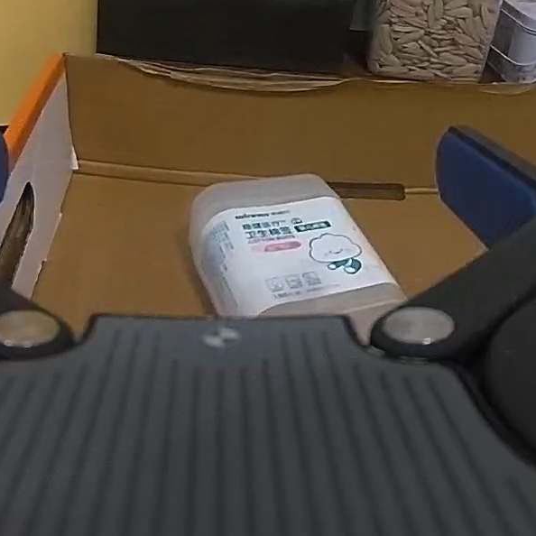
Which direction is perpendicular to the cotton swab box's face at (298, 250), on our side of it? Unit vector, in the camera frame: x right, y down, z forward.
(0.14, -0.70, -0.70)
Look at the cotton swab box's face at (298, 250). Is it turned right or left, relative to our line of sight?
Right.
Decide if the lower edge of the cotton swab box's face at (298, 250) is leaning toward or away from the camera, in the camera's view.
Toward the camera.
